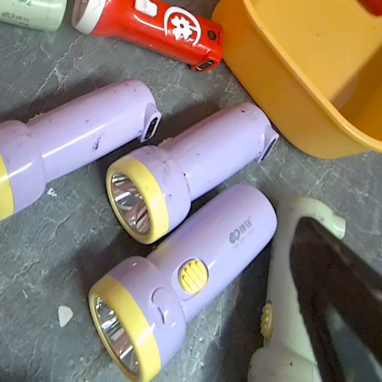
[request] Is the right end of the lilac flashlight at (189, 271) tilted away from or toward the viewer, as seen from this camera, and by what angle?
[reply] 32 degrees away from the viewer
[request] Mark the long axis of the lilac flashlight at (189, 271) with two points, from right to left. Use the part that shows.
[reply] (265, 197) and (107, 350)
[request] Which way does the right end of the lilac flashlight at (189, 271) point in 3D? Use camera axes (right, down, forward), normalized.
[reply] [0.65, -0.48, 0.59]
